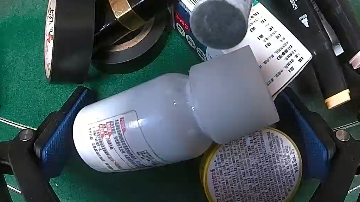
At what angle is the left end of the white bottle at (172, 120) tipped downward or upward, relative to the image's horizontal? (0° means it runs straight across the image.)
19° downward
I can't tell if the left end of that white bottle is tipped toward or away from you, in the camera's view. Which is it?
Away from me
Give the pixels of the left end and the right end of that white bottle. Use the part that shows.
(75, 147) and (265, 80)
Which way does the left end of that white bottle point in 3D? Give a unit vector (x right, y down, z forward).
(-0.90, 0.36, 0.24)
